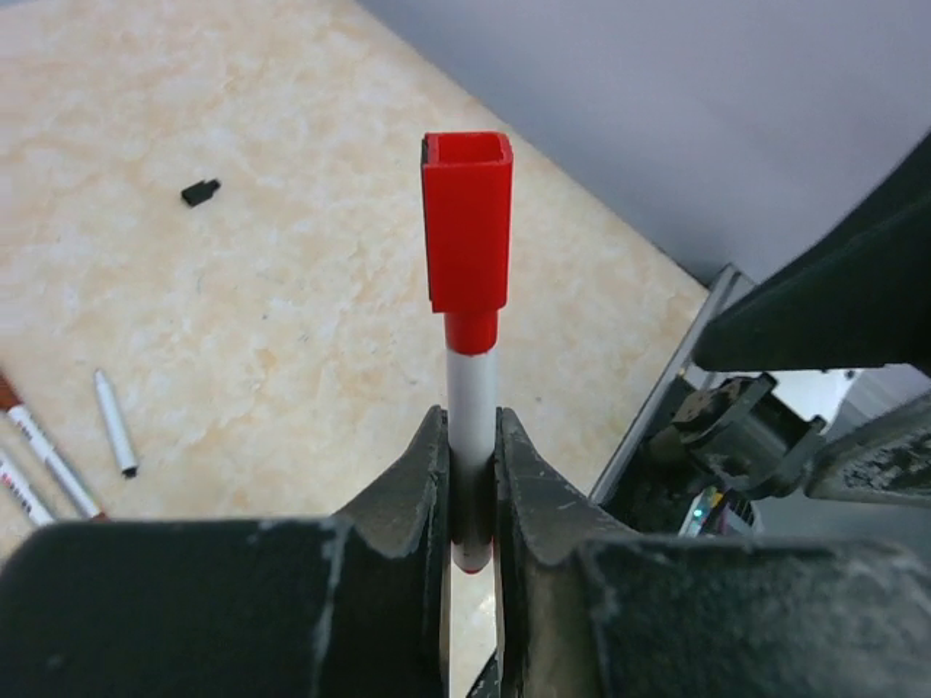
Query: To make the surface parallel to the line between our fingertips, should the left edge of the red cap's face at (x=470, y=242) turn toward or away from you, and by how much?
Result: Turn it 8 degrees away from me.
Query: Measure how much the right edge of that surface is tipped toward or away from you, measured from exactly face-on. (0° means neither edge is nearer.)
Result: 8 degrees away.
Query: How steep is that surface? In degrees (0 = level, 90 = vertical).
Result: 65 degrees.
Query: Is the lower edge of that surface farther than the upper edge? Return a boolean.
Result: True
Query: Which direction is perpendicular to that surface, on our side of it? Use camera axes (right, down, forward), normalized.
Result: [0.12, 0.60, -0.79]
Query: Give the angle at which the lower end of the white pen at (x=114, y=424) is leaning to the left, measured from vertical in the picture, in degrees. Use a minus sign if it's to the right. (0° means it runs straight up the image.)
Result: -17
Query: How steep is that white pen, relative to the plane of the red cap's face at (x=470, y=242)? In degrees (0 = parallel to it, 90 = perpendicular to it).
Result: 53 degrees.
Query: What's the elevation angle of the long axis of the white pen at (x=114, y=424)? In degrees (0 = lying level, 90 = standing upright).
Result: 2 degrees.
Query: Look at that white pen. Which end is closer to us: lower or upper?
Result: Lower.
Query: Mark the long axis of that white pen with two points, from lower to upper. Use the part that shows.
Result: (x=131, y=477) and (x=98, y=370)
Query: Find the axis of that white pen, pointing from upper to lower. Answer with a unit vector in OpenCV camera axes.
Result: [0.46, 0.83, -0.32]
